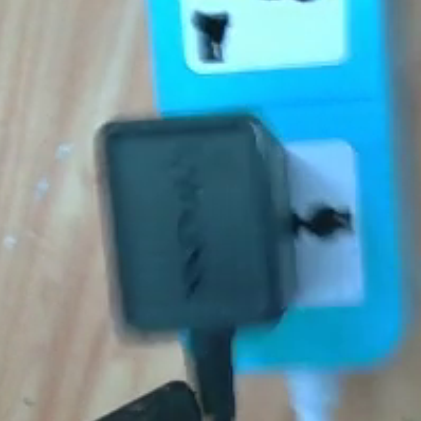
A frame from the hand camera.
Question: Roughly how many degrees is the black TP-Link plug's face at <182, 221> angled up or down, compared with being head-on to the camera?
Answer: 3 deg down

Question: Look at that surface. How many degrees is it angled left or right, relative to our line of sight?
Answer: 18 deg left

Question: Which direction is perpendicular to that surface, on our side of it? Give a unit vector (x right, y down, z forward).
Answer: [-0.29, 0.04, -0.96]

